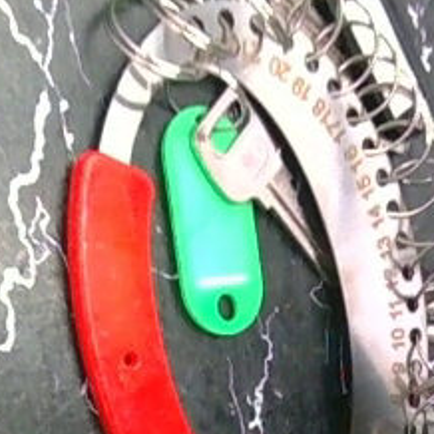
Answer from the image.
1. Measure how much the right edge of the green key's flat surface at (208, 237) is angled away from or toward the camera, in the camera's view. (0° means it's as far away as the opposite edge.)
Away by 36 deg
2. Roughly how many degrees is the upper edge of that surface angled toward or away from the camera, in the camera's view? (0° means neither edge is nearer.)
Away by 12 deg
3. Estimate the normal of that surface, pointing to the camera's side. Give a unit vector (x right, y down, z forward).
(0.59, -0.18, -0.79)
